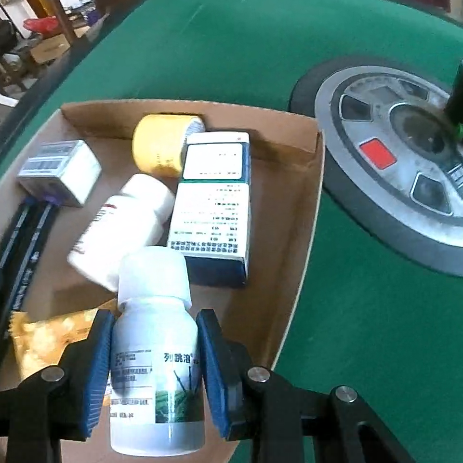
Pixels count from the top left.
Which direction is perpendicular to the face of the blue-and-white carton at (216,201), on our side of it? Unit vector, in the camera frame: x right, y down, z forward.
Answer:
[-0.03, -0.44, -0.90]
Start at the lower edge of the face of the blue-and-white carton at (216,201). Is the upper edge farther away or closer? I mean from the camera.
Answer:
Farther away.
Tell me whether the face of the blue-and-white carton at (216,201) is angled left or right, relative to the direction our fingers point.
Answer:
Left.
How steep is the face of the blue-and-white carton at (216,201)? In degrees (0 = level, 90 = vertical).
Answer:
3 degrees.
